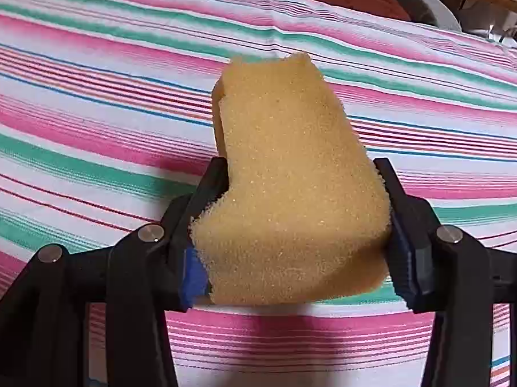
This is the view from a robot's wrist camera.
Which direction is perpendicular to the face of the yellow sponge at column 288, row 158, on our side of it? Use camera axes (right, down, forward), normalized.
(0.03, -0.47, -0.88)
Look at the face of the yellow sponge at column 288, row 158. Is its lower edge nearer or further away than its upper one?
Nearer
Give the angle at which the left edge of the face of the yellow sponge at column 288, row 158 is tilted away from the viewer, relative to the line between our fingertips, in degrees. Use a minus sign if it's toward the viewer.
-6
